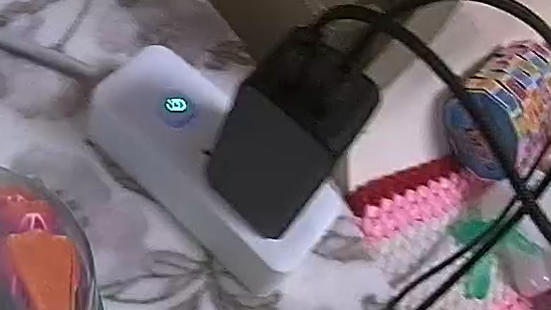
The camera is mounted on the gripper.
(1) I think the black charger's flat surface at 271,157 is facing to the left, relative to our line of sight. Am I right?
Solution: Yep
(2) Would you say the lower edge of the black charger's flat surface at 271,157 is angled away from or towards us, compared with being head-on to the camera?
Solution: Away
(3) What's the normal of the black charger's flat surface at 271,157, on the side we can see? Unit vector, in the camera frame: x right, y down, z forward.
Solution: x=-0.54, y=0.60, z=-0.60
